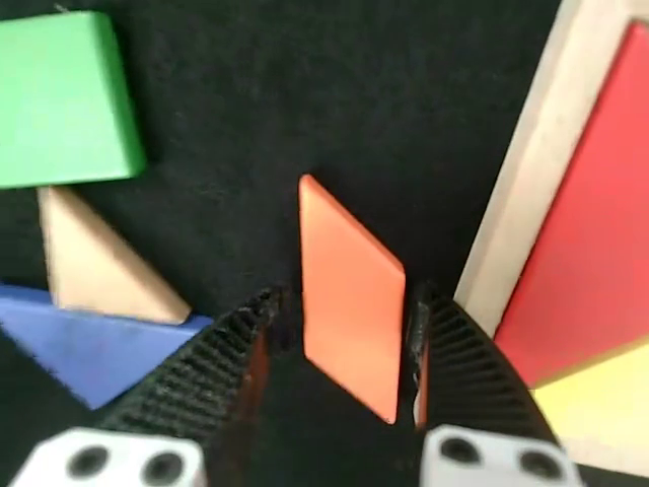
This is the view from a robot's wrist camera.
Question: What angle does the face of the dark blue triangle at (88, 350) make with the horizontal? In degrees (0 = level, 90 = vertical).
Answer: 1 degree.

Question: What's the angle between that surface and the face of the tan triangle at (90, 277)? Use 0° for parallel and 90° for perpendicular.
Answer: 1 degree.

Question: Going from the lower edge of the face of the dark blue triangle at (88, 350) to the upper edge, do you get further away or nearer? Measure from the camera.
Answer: Nearer.

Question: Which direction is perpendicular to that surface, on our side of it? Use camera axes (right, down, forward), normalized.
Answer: [-0.06, 0.43, -0.90]

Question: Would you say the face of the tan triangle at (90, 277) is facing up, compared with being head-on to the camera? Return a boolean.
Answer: False

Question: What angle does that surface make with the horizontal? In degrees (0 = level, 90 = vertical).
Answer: 0 degrees.

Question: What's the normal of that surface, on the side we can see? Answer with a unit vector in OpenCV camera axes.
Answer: [-0.07, 0.44, -0.89]

